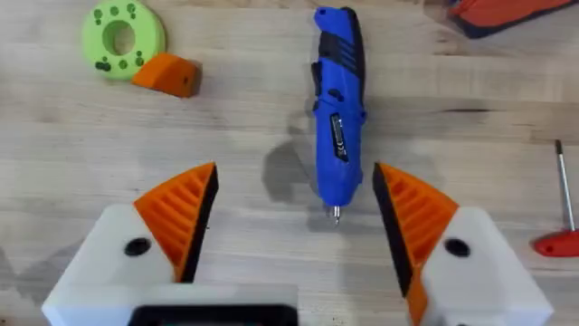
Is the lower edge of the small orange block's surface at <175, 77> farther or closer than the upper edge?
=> farther
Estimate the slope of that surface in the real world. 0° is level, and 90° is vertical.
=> 87°
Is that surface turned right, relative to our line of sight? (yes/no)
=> yes
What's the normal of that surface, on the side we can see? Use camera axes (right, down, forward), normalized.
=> (0.96, 0.24, -0.11)
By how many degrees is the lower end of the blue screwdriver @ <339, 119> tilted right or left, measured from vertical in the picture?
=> left by 1°
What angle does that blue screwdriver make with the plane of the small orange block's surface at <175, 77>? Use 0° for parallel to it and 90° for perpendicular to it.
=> 13°
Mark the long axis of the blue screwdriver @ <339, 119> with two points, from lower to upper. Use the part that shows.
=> <337, 224> and <340, 6>
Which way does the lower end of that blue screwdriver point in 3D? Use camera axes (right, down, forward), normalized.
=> (-0.01, 1.00, 0.06)
